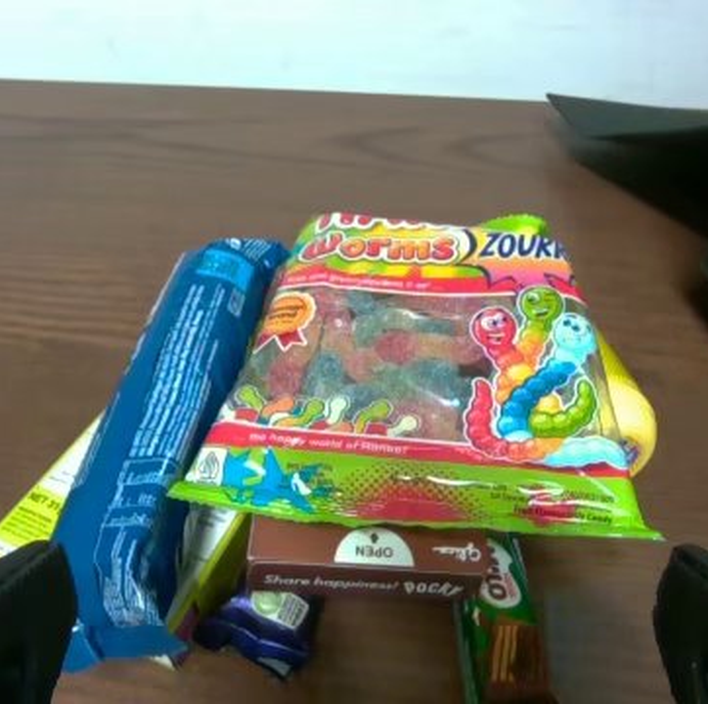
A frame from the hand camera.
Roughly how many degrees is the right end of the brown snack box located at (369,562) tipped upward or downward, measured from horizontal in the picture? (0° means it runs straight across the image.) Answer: downward by 3°
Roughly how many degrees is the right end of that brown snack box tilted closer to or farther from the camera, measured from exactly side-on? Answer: farther from the camera by 4°
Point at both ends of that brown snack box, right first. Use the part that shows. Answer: (491,568) and (247,557)
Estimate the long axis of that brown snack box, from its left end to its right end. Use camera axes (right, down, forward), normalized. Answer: [1.00, 0.06, 0.03]
